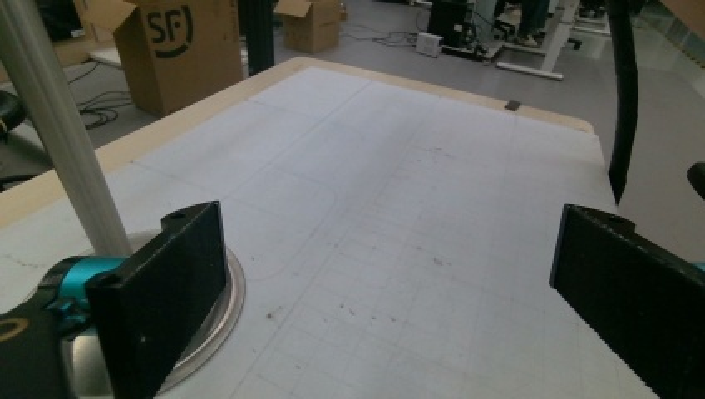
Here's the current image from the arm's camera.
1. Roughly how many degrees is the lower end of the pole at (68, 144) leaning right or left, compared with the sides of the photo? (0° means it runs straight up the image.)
23 degrees right
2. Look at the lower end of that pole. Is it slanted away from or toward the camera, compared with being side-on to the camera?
Away
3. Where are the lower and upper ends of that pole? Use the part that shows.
(115, 259) and (6, 1)
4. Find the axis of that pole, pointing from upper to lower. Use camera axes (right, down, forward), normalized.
(-0.10, 0.80, 0.59)
